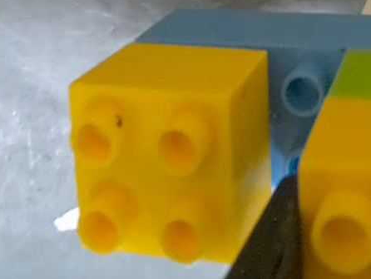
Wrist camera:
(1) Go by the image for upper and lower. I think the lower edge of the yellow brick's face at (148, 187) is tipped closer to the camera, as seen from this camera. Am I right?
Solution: No
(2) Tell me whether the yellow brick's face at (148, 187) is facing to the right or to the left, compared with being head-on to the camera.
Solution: To the left
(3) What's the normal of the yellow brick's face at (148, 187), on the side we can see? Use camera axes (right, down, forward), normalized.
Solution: x=-0.39, y=0.38, z=-0.84
